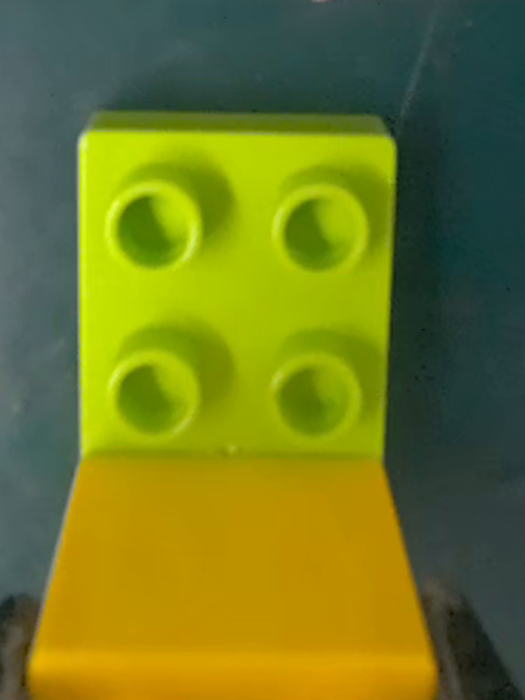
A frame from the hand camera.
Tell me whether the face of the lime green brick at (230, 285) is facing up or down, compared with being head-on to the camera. Down
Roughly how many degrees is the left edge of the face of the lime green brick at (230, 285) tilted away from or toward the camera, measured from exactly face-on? Toward by 3 degrees
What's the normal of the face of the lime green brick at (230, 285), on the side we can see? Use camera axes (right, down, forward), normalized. x=0.09, y=0.31, z=-0.95
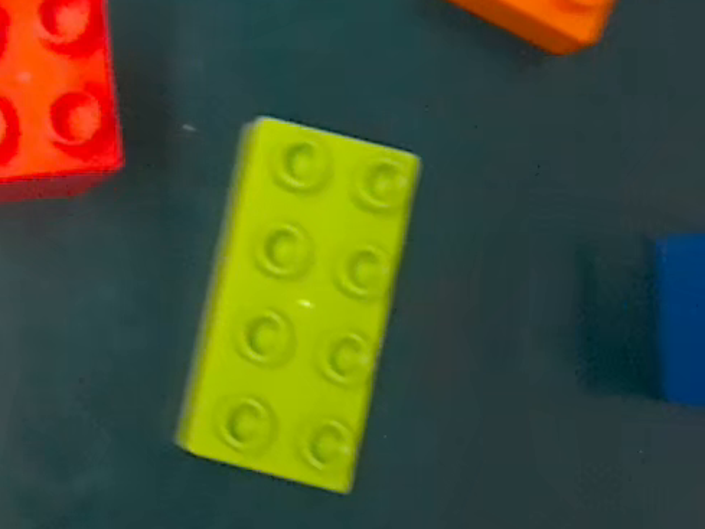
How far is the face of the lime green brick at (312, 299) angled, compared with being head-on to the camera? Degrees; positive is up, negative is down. 1
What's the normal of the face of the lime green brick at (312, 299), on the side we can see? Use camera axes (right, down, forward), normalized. x=0.43, y=-0.05, z=-0.90
